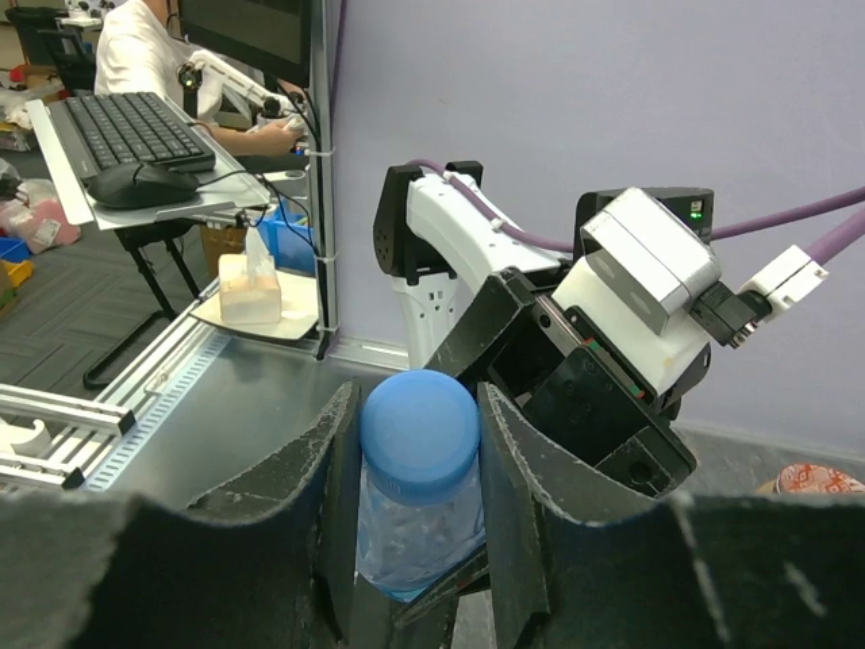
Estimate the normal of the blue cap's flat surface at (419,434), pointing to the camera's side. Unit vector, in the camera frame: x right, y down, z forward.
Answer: x=0.03, y=-0.48, z=-0.88
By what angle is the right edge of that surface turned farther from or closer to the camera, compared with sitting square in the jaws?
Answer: 1 degree farther
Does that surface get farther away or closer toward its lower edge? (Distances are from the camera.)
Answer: closer
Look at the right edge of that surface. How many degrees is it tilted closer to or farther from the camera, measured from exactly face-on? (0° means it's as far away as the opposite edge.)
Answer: 0 degrees
